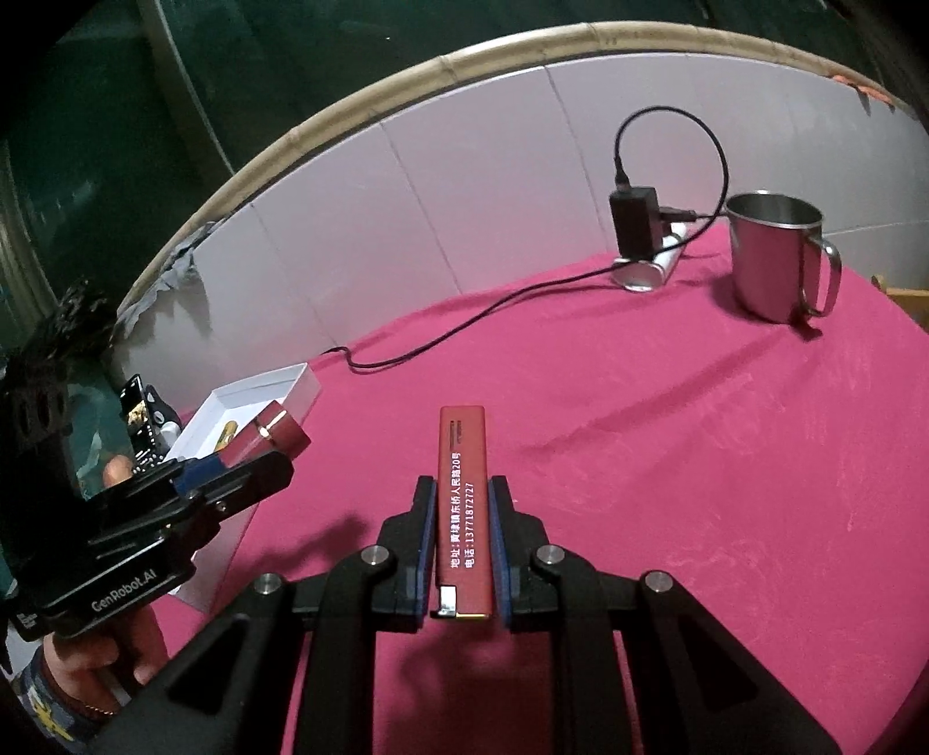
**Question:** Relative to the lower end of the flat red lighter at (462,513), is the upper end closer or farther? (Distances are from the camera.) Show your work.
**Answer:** Ends: upper (459,405); lower (465,620)
Axis, lower to upper (right, down, forward): x=-0.03, y=-0.72, z=0.70
Result: Farther.

